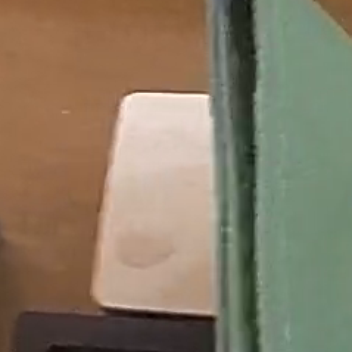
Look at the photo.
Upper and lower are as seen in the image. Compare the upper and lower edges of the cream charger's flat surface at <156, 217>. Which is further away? the upper edge
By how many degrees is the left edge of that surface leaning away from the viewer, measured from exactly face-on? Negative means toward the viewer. 7
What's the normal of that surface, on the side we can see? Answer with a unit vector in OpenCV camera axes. x=-0.08, y=-0.44, z=-0.89
